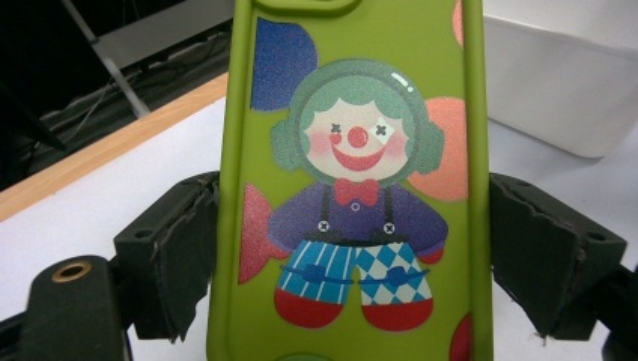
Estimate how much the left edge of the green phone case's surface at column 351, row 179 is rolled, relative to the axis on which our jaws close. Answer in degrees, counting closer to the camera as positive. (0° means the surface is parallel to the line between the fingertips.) -1
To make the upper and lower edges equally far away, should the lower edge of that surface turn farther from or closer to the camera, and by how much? Turn it 8 degrees farther from the camera.
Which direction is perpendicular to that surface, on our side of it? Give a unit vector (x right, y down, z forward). [-0.02, -0.13, -0.99]
